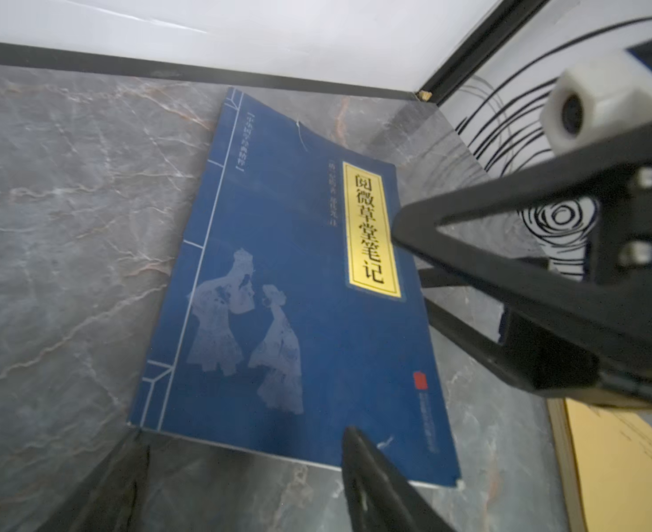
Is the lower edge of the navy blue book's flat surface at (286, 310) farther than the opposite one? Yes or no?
No
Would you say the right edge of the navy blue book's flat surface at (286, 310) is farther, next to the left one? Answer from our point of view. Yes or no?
Yes
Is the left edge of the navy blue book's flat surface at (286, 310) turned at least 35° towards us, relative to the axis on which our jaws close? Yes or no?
No
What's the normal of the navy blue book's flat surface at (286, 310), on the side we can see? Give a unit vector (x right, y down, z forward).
(0.52, -0.48, -0.71)
